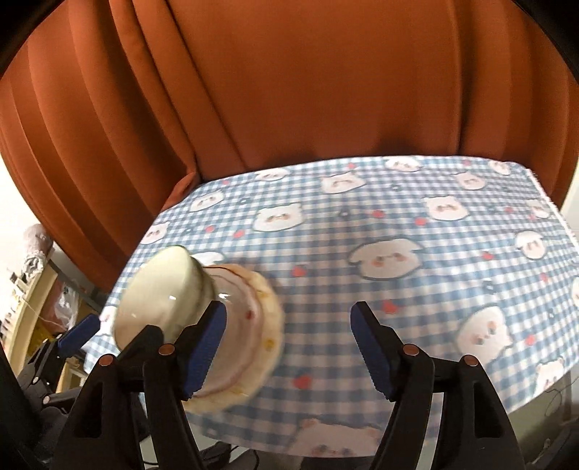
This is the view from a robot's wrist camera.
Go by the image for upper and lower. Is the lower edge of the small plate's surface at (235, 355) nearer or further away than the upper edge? Nearer
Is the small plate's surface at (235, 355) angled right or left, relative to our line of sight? Left
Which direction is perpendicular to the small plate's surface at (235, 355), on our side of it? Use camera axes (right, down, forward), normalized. (-0.19, -0.70, -0.69)
